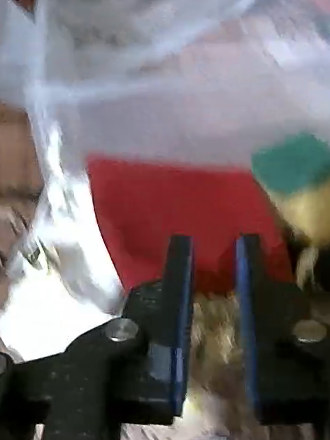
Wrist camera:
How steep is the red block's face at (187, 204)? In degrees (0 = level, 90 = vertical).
11 degrees
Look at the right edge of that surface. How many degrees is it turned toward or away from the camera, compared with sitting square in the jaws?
14 degrees away
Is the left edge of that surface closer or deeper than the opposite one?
closer
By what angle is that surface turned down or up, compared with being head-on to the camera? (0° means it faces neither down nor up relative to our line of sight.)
38 degrees up
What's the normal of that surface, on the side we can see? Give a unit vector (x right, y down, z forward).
(0.16, -0.57, -0.80)
